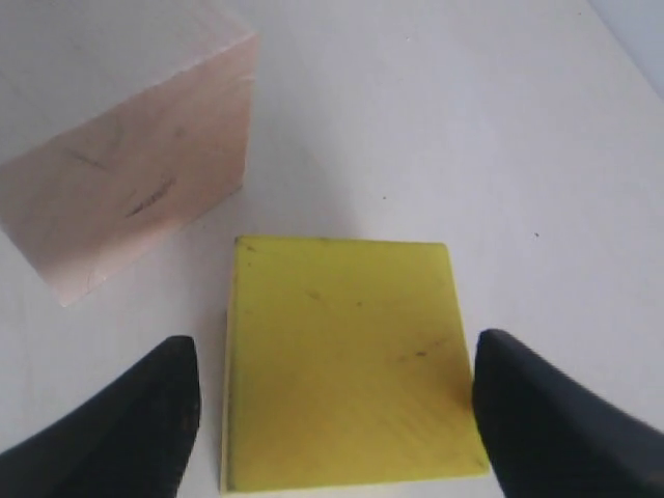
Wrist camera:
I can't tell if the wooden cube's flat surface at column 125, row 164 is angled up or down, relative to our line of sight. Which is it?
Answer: Down
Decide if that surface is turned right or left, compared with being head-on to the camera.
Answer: Right
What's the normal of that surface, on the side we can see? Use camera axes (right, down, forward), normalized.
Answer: (0.68, 0.72, -0.17)
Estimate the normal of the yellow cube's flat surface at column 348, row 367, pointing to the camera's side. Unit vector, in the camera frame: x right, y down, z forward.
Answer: (0.19, -0.44, -0.88)
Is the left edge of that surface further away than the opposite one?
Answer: No
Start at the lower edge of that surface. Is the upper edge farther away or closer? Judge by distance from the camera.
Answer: Farther away
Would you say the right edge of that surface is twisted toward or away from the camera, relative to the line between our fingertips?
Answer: Away from the camera
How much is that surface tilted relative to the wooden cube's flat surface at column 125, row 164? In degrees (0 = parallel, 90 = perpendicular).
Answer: 88°
